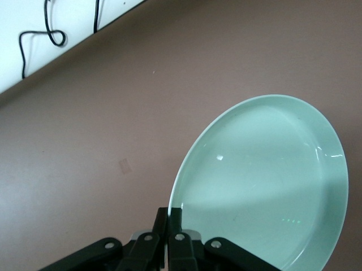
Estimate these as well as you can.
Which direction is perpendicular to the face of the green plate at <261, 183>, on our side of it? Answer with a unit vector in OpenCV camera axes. x=0.26, y=0.10, z=-0.96
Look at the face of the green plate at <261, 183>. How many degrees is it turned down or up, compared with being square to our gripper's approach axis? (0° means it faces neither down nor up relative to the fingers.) 2° down
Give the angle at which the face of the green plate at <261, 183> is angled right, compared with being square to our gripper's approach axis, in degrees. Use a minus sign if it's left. 16
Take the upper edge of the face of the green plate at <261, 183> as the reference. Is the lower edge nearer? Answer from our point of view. no
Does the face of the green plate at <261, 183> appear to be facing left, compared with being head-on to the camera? no
